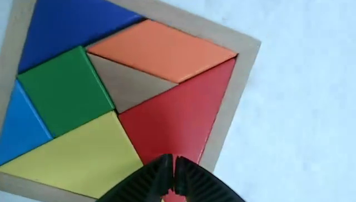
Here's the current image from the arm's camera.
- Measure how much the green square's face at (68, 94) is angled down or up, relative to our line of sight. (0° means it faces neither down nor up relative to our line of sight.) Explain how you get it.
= Normal (right, down, forward): (0.06, 0.10, -0.99)
Result: Down by 5°
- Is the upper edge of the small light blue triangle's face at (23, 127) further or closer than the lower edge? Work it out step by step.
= Normal (right, down, forward): (0.04, 0.08, -1.00)
Result: Closer
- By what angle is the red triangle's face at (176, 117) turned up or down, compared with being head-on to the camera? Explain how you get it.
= Normal (right, down, forward): (0.07, 0.10, -0.99)
Result: Down by 9°
